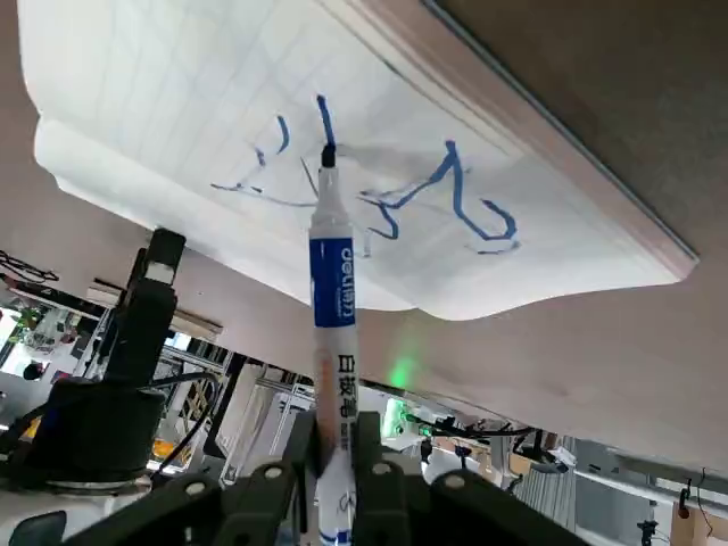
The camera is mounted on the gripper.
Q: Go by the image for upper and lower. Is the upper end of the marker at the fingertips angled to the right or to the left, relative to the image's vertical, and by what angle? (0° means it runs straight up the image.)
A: Left by 2 degrees
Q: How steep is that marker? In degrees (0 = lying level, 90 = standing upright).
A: 62 degrees
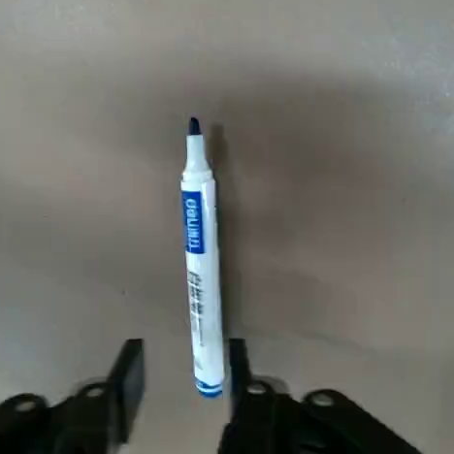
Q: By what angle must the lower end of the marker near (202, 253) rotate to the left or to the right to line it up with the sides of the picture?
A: Turn it left by 4 degrees
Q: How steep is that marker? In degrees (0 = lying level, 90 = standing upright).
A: 1 degree
